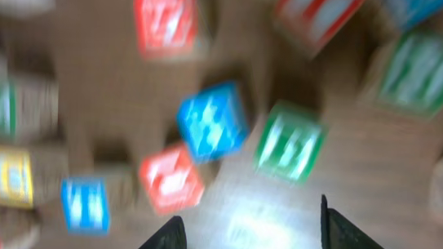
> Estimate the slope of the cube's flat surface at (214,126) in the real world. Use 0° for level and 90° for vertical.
2°
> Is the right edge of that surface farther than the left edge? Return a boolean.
false
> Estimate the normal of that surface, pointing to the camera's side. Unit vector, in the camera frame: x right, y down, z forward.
x=-0.28, y=0.11, z=-0.95
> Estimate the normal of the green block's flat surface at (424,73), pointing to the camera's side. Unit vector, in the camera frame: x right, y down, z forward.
x=-0.26, y=0.16, z=-0.95
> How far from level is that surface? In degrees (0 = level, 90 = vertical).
1°
